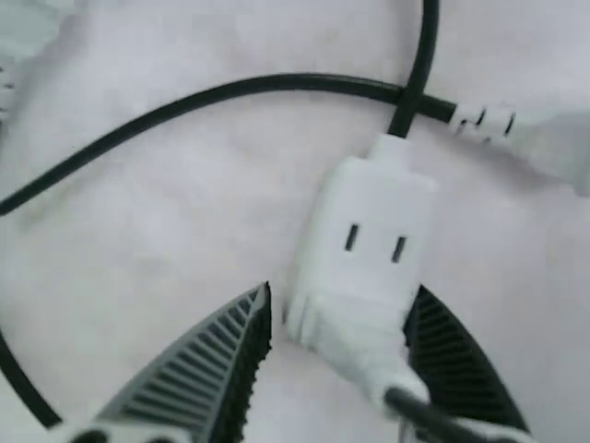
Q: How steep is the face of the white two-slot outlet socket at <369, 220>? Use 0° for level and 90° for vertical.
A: 7 degrees
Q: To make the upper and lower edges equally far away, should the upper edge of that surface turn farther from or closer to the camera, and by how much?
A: turn it farther from the camera by 7 degrees
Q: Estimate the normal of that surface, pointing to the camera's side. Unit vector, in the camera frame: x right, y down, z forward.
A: [-0.03, 0.12, -0.99]
